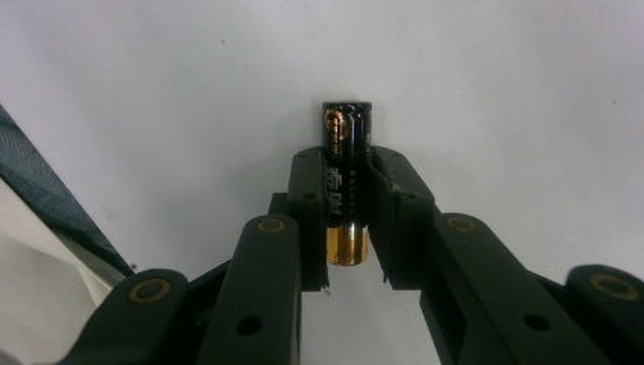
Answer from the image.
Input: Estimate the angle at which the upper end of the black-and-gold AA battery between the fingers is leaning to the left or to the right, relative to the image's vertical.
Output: left by 1 degree
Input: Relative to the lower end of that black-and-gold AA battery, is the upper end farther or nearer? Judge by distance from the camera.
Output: nearer
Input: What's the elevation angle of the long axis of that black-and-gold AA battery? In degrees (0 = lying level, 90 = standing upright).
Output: 0 degrees
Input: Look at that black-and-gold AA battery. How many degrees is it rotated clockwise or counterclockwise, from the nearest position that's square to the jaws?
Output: CCW by 2 degrees
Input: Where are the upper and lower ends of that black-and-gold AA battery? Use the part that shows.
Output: (346,102) and (348,265)
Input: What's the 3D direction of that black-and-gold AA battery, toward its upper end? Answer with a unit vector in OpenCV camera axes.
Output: [-0.04, -0.96, -0.27]
